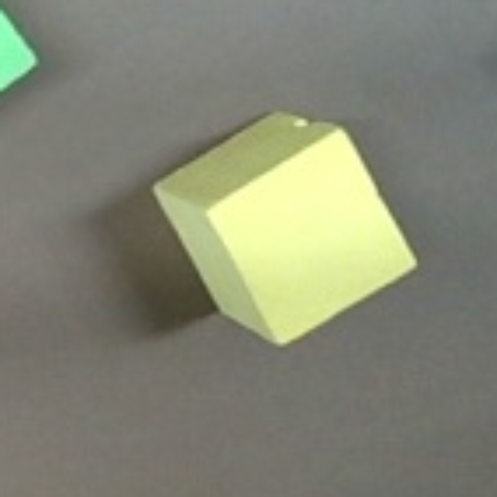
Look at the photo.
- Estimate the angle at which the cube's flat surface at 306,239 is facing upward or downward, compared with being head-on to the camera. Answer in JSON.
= {"direction": "down", "degrees": 11}
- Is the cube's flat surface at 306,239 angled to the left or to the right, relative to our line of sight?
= Right
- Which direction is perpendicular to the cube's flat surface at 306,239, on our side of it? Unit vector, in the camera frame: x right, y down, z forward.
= [0.38, 0.18, -0.91]
